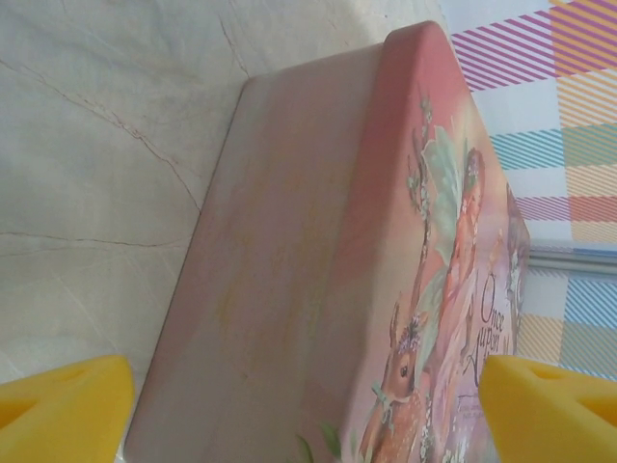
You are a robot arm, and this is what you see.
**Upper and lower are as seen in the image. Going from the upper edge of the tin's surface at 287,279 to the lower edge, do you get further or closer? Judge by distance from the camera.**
closer

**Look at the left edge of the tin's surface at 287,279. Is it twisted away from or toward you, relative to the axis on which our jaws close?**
away from me

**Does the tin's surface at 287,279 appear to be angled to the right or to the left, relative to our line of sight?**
to the left

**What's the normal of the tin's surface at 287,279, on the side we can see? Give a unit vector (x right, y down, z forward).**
(-0.57, -0.31, -0.76)

